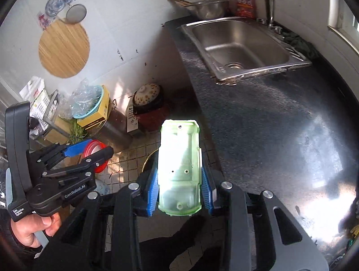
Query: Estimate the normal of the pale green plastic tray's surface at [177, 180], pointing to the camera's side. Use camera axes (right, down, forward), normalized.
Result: x=-0.06, y=-0.39, z=-0.92
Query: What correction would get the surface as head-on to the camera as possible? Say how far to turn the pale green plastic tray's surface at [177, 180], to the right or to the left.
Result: Turn it 4° right
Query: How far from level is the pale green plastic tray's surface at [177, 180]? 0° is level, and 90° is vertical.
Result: 11°
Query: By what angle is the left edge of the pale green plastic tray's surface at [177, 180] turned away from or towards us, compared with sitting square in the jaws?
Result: 3° away
